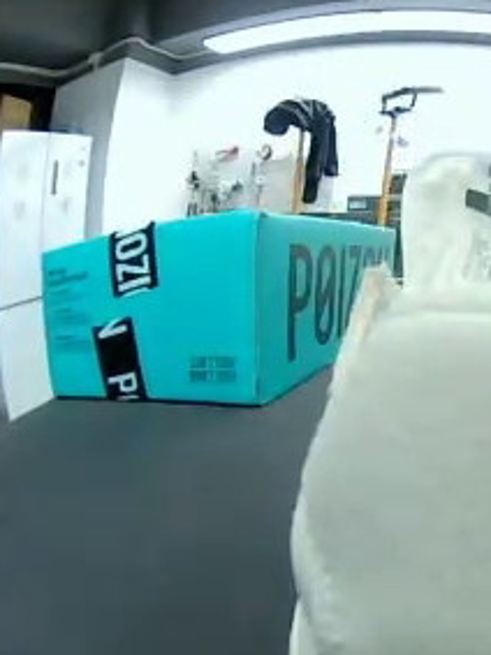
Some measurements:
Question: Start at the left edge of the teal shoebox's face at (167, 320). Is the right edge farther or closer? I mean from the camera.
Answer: Closer.

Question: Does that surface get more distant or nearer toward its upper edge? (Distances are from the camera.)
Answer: Nearer.

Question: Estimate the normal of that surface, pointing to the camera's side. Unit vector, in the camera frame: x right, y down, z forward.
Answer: (-0.50, 0.17, -0.85)

